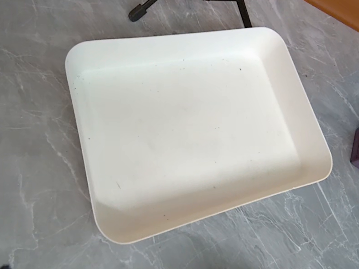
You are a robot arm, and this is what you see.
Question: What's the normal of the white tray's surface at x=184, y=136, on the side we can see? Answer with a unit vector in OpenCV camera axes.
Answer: x=0.31, y=-0.32, z=-0.90

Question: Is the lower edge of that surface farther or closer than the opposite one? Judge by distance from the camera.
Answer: closer

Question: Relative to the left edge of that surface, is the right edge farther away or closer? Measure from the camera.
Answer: farther away

